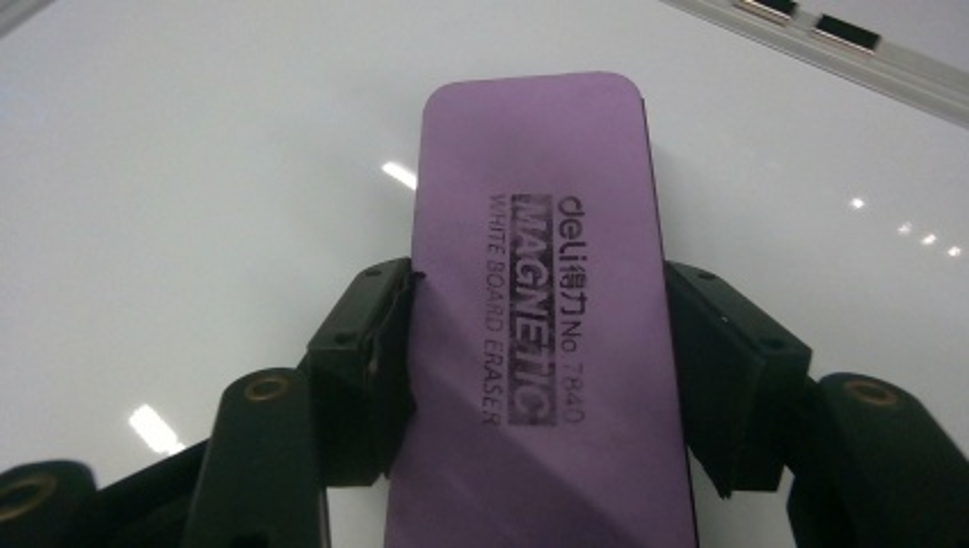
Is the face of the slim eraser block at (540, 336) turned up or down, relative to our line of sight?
up
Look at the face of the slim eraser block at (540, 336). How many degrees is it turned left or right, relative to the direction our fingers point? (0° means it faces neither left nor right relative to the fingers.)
8° left
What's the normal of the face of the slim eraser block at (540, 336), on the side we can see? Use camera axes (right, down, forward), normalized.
[-0.11, -0.31, -0.94]
